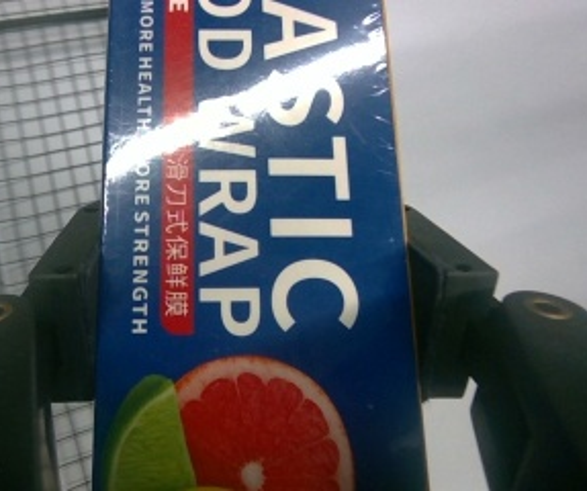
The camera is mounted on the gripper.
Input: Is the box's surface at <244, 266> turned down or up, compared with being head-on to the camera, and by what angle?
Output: up by 10°
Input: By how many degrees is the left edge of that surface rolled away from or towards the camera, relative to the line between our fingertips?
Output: towards the camera by 1°
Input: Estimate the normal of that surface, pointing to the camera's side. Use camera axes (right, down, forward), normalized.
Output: (0.19, -0.22, -0.96)
